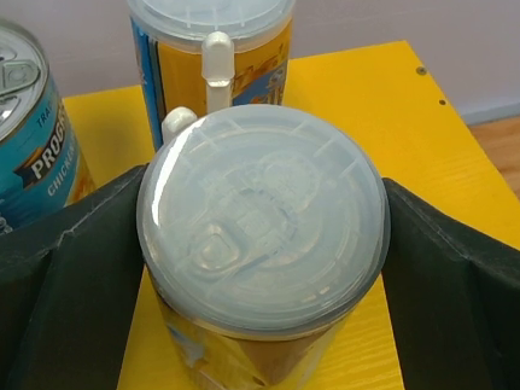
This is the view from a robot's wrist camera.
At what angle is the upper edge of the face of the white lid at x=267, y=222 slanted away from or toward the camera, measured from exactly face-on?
away by 22 degrees
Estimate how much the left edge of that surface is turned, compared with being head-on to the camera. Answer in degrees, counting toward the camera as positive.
3
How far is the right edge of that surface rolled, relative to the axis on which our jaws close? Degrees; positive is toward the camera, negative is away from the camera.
-3
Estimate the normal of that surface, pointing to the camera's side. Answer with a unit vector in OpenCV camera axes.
x=0.04, y=-0.43, z=-0.90
